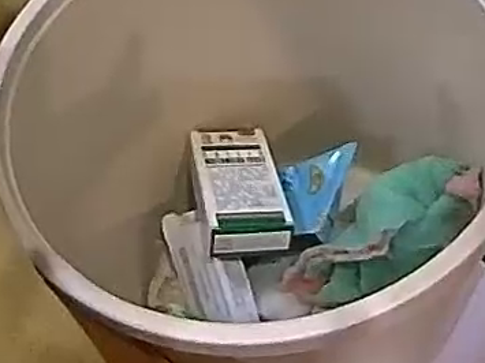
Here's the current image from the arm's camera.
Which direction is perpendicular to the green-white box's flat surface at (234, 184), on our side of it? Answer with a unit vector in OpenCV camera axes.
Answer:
(0.09, -0.75, -0.66)
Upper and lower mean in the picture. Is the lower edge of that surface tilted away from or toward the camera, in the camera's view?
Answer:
toward
